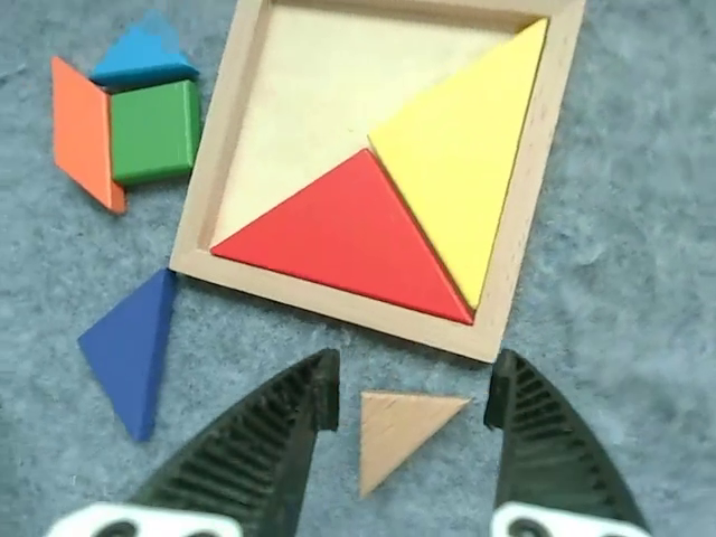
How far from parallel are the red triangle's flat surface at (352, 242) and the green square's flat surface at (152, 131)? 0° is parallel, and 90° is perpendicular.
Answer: 1°
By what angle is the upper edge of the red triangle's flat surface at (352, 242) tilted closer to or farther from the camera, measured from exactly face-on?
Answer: Farther from the camera by 8°
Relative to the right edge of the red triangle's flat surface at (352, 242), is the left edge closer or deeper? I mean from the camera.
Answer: Deeper
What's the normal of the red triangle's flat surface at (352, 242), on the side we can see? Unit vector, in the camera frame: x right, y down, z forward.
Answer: x=-0.27, y=-0.09, z=-0.96
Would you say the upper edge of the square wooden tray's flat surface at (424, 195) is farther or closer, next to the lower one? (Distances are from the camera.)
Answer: Farther
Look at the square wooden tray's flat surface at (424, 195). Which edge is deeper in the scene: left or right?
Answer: The left edge
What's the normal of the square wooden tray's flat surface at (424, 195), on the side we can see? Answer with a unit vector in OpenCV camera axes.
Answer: x=-0.27, y=-0.09, z=-0.96
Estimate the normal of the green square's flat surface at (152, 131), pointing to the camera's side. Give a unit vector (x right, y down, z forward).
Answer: x=-0.26, y=-0.10, z=-0.96
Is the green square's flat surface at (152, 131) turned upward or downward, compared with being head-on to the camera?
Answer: Upward
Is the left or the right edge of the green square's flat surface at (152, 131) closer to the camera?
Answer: The right edge
